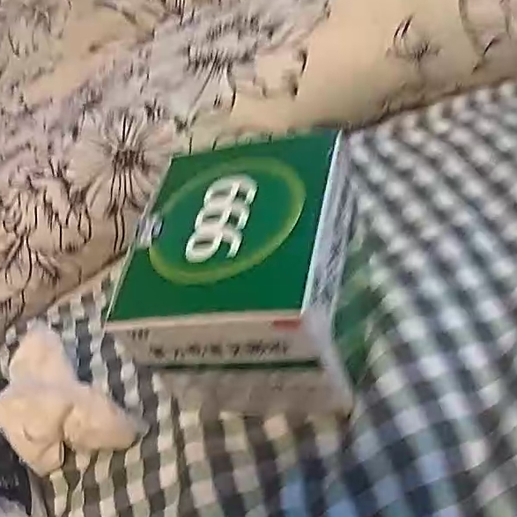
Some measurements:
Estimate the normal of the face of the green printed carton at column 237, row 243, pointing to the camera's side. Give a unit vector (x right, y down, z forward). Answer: (-0.33, -0.61, -0.72)
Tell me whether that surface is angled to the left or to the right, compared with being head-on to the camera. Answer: To the left
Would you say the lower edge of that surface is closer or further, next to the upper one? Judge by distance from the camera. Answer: Closer
